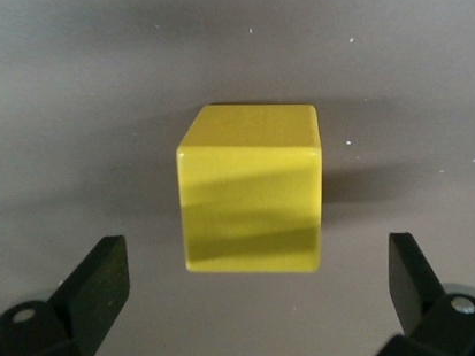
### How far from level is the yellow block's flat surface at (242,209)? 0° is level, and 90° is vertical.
3 degrees

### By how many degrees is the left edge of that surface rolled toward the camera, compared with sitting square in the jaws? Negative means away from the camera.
-3

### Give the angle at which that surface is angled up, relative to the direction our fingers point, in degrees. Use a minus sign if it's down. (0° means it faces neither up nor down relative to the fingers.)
-5

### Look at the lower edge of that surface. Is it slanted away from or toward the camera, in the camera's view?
away from the camera

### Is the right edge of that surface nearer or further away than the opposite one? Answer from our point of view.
nearer

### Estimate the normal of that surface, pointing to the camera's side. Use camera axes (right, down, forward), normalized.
[-0.14, 0.40, -0.90]

